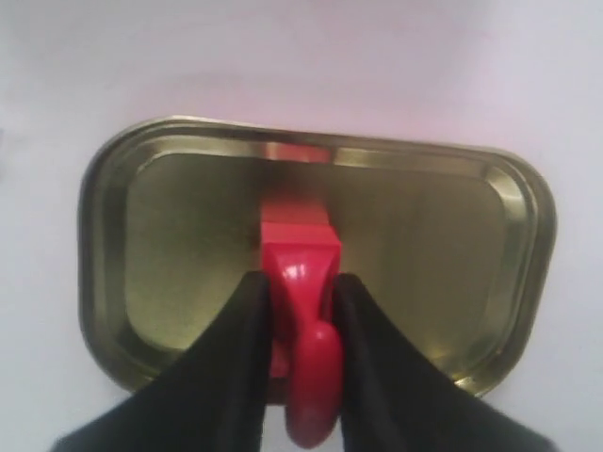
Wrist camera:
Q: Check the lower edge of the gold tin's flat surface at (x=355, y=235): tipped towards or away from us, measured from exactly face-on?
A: away
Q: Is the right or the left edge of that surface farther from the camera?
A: right
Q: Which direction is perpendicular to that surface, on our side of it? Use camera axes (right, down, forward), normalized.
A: [0.12, 0.27, -0.96]
